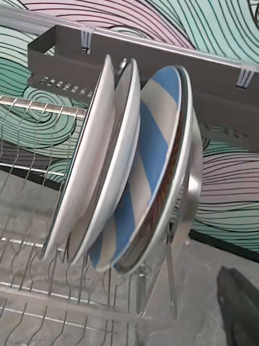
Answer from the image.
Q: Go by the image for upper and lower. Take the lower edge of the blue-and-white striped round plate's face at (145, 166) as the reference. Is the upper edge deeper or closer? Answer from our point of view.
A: deeper
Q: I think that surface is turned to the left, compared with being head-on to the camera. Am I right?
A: yes
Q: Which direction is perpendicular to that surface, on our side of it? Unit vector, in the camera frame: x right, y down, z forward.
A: [-0.86, -0.41, -0.31]
